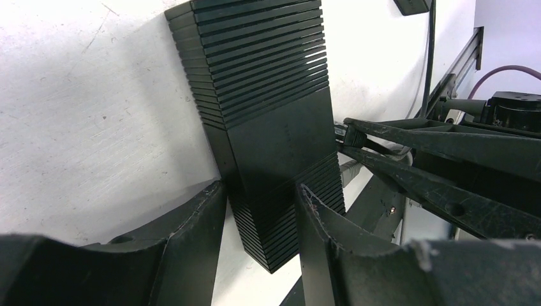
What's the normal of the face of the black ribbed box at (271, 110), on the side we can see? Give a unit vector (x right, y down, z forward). (0.61, 0.23, -0.75)
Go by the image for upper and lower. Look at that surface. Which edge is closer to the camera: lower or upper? Upper
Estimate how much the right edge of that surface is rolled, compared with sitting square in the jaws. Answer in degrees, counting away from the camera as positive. 38
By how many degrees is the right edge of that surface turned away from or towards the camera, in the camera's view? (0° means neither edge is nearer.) 38 deg away
